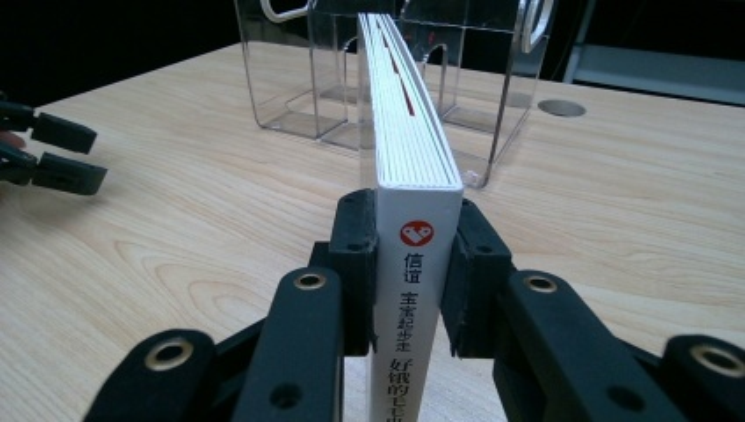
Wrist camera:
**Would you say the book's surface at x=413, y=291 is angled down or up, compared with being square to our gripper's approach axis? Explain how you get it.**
Normal (right, down, forward): (0.04, 0.51, -0.86)
Fingers: (-0.01, -0.31, 0.95)
Result: Down

